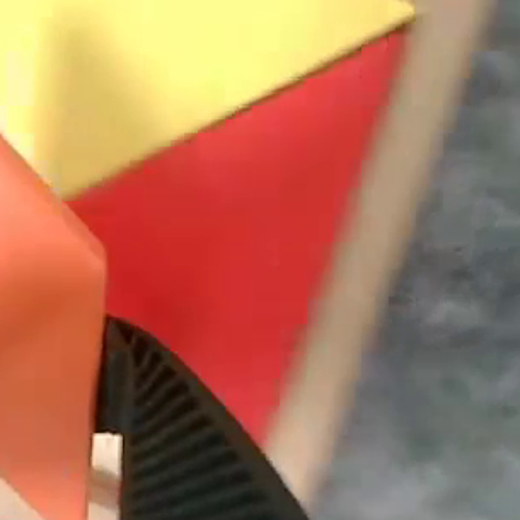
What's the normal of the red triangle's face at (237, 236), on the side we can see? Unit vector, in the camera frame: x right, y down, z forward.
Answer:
x=0.13, y=0.19, z=-0.97
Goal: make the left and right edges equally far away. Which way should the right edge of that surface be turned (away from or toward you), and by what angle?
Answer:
Turn it toward me by 6°.
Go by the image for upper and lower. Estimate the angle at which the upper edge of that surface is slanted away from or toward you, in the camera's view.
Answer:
Toward by 9°.
